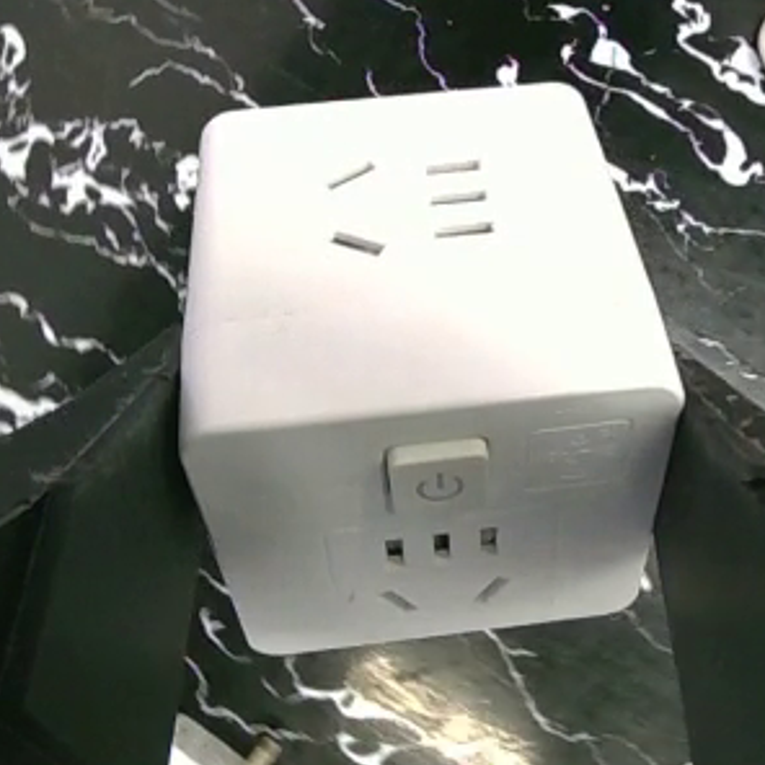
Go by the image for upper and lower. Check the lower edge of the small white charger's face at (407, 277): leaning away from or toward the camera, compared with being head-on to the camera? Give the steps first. Normal (right, down, forward): x=-0.07, y=-0.60, z=-0.80
Result: toward
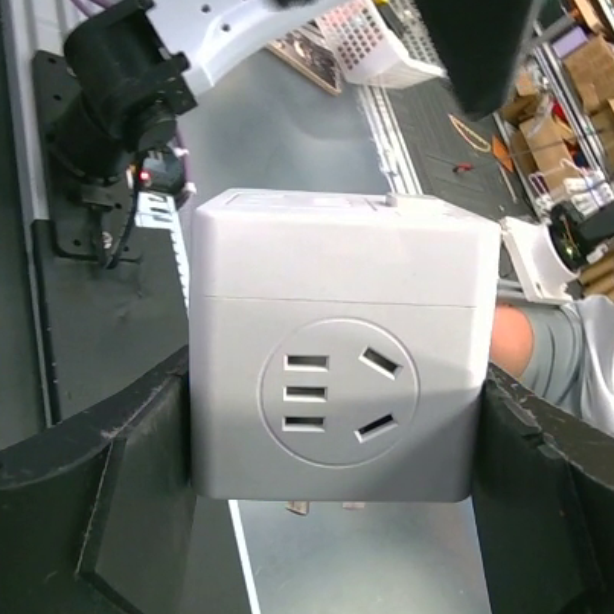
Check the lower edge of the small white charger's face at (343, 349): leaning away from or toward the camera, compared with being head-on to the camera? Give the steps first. Normal (right, down, forward): x=-0.02, y=0.25, z=-0.97
Result: away
